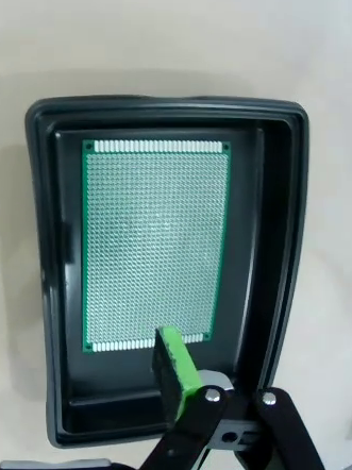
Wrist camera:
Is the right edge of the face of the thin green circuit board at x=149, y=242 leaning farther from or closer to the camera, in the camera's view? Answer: Farther from the camera.
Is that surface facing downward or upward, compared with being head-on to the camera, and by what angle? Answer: 19° downward.
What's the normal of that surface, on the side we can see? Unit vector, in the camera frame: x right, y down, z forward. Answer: x=0.34, y=0.30, z=-0.89
